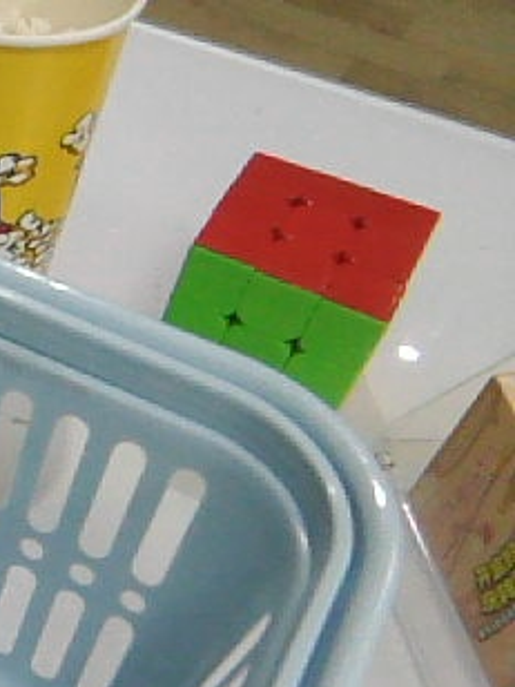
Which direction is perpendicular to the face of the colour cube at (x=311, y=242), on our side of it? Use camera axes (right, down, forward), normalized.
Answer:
[0.30, -0.71, -0.64]
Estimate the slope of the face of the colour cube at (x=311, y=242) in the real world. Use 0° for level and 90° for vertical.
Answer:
1°
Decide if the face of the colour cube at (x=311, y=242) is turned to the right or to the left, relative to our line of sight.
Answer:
right
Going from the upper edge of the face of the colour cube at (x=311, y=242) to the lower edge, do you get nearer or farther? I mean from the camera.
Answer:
nearer
